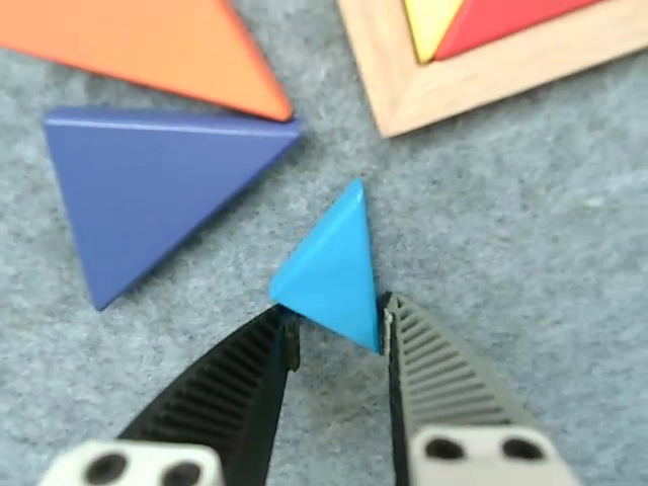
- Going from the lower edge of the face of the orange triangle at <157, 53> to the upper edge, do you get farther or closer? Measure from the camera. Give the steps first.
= Normal (right, down, forward): (0.01, 0.53, -0.85)
Result: Closer.
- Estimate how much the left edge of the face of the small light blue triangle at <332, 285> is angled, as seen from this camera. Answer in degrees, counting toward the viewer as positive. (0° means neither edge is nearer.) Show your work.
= Normal (right, down, forward): (0.02, 0.55, -0.84)
Result: 2
